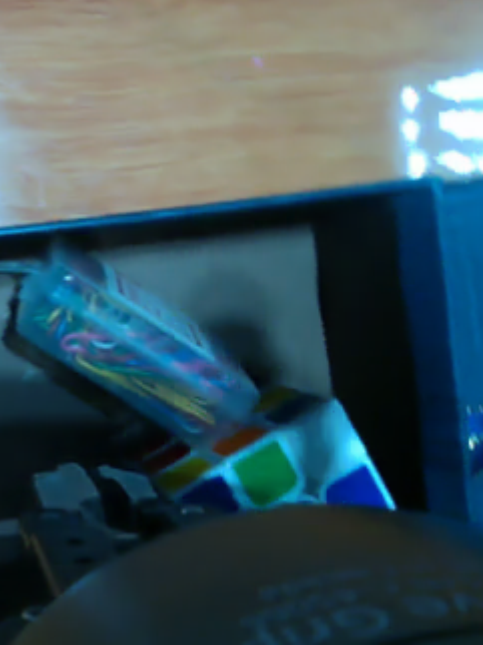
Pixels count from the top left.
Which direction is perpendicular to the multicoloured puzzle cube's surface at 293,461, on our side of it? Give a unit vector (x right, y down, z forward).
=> [0.38, 0.04, -0.92]
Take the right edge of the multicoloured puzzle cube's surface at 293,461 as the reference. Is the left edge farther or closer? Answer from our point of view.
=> closer
